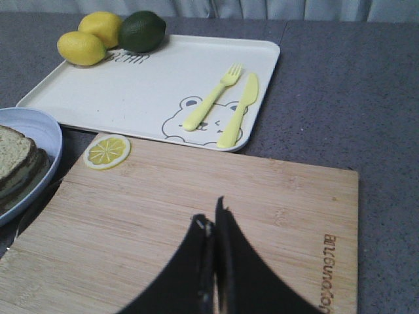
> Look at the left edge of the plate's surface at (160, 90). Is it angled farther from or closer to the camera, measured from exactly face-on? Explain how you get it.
Normal (right, down, forward): [-0.11, -0.67, -0.73]
Result: farther from the camera
